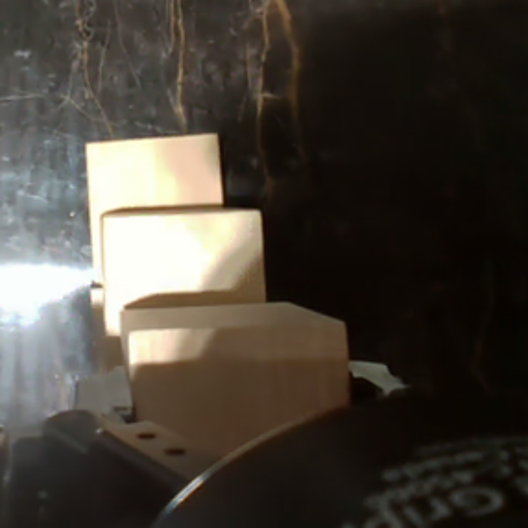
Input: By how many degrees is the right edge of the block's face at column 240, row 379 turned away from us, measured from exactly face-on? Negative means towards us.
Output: 7
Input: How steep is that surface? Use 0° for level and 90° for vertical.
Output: 3°
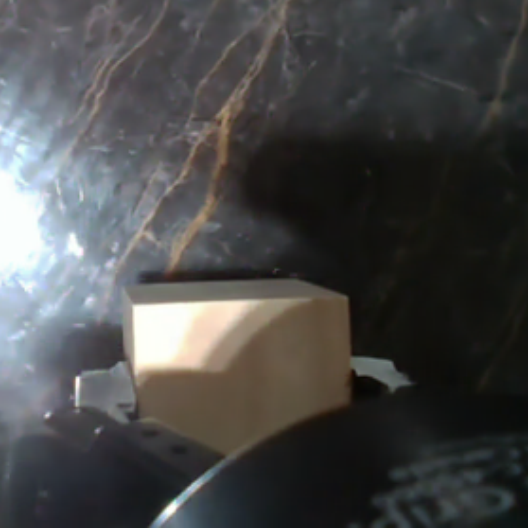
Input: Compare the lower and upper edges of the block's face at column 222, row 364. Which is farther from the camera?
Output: lower
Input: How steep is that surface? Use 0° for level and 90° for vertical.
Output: 2°
